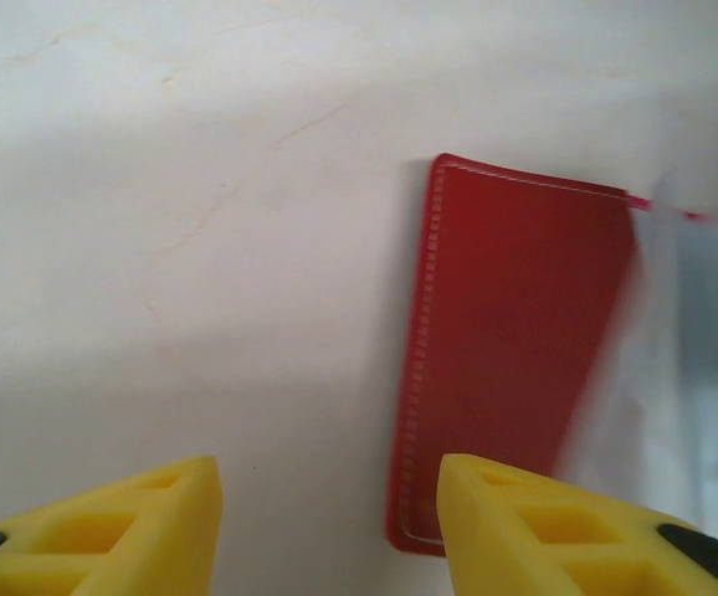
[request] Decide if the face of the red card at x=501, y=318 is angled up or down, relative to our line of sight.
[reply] up
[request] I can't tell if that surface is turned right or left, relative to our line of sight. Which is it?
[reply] right
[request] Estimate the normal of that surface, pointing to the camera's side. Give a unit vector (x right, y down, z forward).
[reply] [0.13, -0.29, -0.95]
